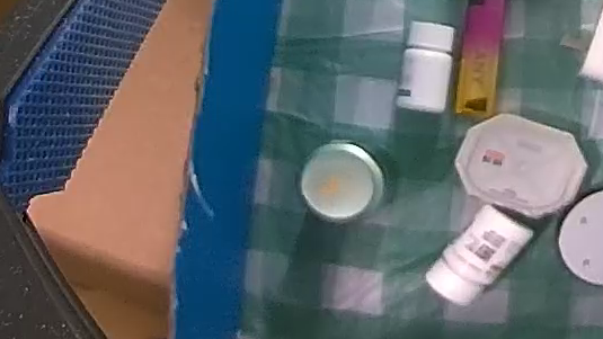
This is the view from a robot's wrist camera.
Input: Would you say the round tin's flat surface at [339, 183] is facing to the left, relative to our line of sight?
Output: yes
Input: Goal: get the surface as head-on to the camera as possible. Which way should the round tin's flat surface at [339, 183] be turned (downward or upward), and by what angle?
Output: turn it up by 4°
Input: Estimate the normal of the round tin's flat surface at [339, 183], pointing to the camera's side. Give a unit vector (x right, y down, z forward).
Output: (-0.27, 0.04, -0.96)
